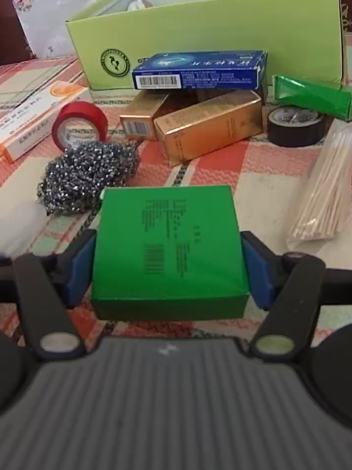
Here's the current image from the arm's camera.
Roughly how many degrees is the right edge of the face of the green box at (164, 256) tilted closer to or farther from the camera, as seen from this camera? 2 deg closer
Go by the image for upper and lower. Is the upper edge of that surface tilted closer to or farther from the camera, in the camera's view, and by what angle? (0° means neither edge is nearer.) 32 deg farther
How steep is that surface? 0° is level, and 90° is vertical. 12 deg
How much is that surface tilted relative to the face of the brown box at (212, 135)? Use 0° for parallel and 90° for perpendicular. 79 deg
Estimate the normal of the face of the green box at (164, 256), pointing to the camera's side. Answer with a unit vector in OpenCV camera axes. x=-0.01, y=-0.58, z=-0.81
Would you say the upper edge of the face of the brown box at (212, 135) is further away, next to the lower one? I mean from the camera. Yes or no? No
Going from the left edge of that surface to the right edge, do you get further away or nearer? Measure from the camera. Further away
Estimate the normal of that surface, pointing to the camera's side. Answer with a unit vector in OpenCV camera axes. x=0.32, y=0.64, z=-0.70
